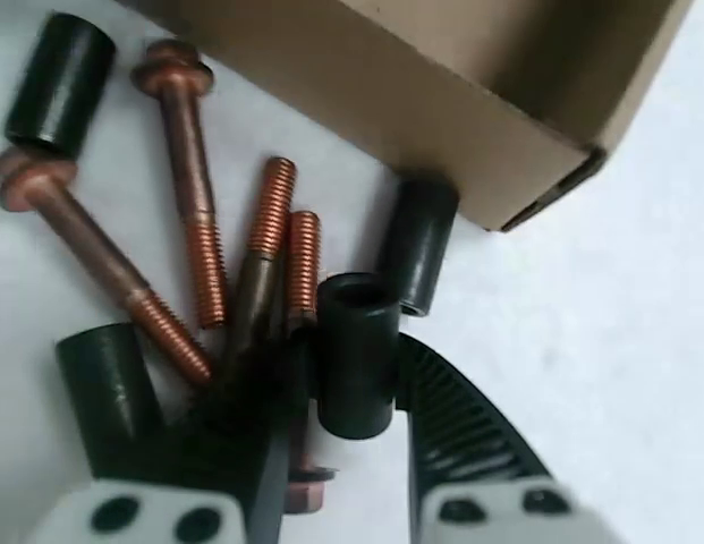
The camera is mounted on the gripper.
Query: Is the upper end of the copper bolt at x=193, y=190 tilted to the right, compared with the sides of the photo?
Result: No.
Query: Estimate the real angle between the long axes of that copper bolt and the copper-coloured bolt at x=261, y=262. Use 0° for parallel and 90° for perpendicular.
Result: 23°.
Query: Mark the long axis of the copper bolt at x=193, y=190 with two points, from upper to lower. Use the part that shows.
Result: x=167, y=40 and x=217, y=326
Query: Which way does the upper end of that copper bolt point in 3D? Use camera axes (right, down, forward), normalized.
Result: (-0.19, -0.98, 0.06)
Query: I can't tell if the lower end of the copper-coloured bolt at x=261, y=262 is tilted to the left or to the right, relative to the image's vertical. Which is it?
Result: Left.
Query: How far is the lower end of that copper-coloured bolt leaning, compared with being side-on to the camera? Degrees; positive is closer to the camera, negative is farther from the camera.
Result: 16
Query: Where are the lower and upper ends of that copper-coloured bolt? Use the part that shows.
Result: x=239, y=369 and x=283, y=158
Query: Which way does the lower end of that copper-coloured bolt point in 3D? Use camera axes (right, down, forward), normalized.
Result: (-0.15, 0.95, -0.27)
